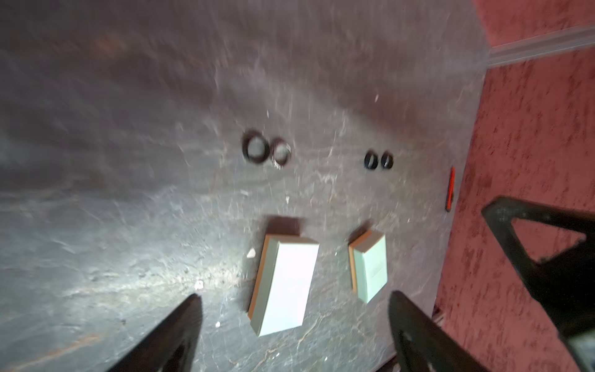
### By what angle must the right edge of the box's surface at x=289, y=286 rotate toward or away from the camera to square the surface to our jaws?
turn it toward the camera by 33 degrees

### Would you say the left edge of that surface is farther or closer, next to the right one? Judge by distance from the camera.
closer

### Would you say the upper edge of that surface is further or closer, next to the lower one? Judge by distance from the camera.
closer

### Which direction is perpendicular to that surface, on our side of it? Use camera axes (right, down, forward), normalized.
x=0.56, y=0.14, z=-0.82

